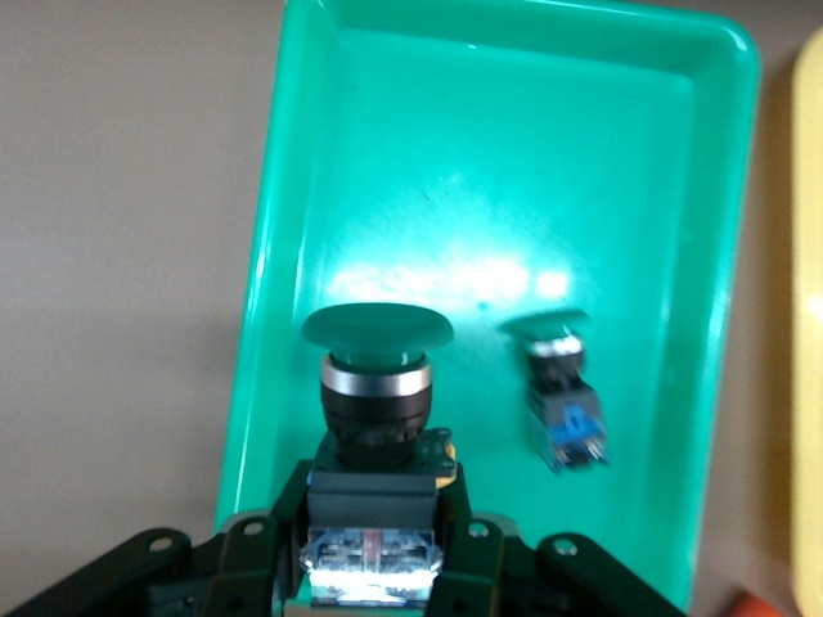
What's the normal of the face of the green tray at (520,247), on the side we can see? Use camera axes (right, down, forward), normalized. x=0.00, y=0.00, z=-1.00
